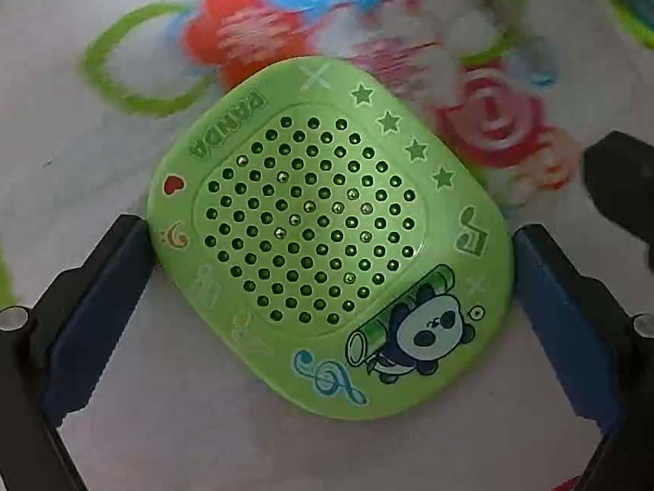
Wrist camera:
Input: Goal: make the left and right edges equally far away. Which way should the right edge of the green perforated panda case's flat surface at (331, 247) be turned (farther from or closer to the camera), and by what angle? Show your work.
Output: Normal (right, down, forward): x=-0.01, y=0.03, z=-1.00
Result: 0 degrees
